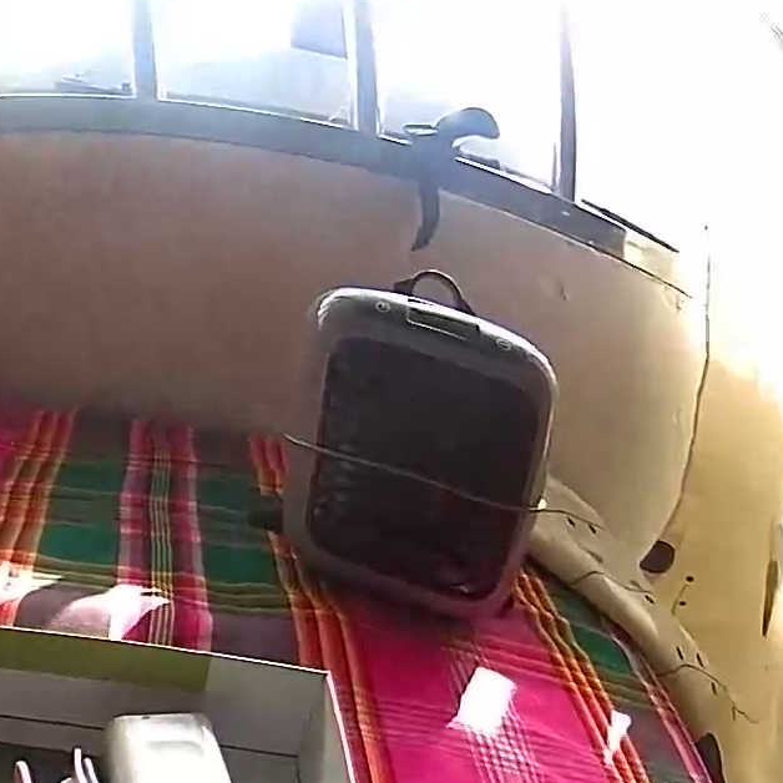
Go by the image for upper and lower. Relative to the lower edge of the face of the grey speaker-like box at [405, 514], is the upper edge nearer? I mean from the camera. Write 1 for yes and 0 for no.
1
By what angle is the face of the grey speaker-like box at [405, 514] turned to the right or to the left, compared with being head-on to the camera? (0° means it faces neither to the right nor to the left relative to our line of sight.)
0°
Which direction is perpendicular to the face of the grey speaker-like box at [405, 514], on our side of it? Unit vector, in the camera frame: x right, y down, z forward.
(0.01, 0.14, -0.99)
